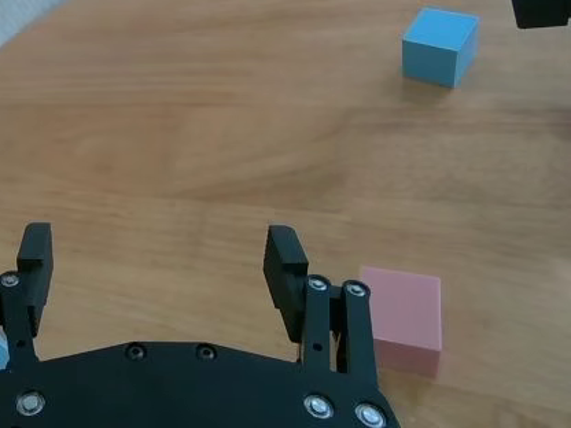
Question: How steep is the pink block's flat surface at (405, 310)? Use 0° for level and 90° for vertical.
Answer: 0°.

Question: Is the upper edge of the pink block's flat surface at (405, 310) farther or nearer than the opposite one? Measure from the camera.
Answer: Farther.

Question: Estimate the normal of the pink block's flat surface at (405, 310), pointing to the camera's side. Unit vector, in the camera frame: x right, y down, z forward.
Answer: x=-0.13, y=-0.53, z=-0.84

